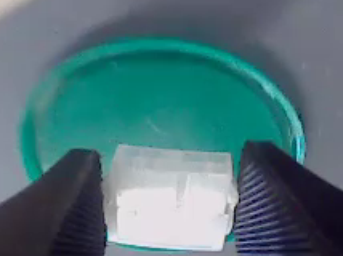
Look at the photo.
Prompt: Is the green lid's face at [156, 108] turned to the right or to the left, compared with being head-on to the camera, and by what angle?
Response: left by 3°

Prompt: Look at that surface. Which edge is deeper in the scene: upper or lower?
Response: lower

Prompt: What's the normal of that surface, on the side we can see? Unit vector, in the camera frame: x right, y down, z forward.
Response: x=-0.02, y=0.45, z=-0.89

